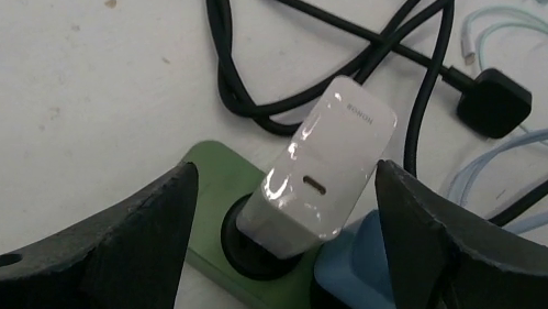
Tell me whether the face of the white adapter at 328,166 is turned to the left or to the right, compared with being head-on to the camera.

right

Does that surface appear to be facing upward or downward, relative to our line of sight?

up

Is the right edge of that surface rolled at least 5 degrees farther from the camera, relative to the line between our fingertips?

yes

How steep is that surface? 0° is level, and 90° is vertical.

4 degrees

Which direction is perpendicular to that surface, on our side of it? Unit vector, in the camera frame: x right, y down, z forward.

[0.16, -0.27, -0.95]

